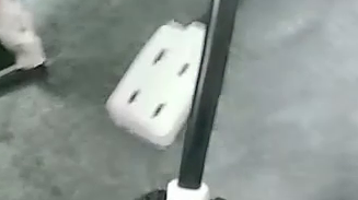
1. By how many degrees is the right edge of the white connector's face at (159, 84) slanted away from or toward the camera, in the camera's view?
4° toward.
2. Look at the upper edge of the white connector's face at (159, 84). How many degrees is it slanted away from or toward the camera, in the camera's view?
24° away.
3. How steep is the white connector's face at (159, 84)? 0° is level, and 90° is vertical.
7°.
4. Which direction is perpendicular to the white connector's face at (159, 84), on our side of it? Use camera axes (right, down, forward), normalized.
(-0.03, -0.37, -0.93)
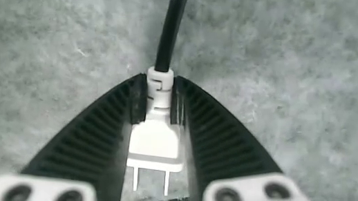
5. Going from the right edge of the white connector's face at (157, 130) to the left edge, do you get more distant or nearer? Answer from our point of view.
More distant.
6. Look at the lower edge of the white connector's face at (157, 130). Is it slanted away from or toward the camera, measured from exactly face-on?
Away.
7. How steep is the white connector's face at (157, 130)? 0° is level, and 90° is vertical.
10°.
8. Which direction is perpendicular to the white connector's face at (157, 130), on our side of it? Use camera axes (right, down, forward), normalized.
(-0.08, 0.45, -0.89)
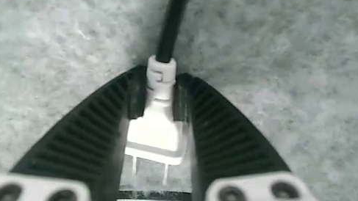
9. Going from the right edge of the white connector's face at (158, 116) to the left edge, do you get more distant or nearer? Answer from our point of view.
More distant.
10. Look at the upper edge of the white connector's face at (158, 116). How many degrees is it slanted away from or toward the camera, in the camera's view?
40° toward.
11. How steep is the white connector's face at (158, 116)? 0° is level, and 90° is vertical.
9°.
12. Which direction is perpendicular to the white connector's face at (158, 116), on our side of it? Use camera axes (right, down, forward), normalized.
(-0.11, 0.60, -0.79)
